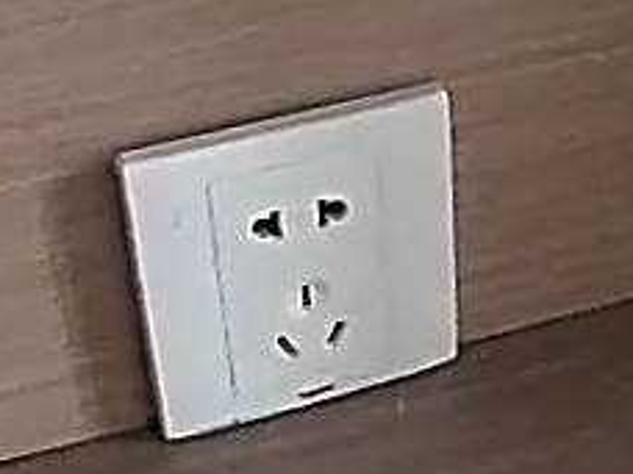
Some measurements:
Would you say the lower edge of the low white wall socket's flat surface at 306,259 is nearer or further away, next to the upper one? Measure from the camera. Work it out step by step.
Normal (right, down, forward): [0.33, 0.49, -0.81]
Result: further away
